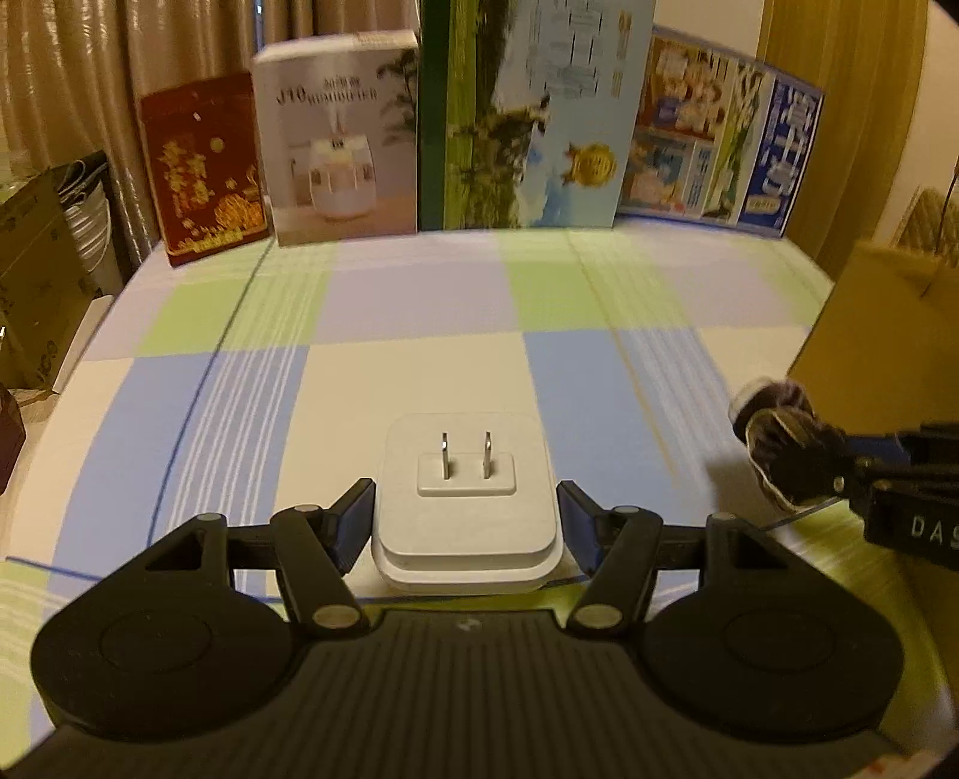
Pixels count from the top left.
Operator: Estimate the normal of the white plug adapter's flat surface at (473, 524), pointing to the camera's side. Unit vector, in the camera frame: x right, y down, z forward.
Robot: [0.01, -0.71, -0.70]
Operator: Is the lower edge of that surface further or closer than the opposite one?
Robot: Closer
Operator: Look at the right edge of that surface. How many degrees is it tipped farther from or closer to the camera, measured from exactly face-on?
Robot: 0°
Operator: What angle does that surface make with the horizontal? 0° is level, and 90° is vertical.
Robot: 4°
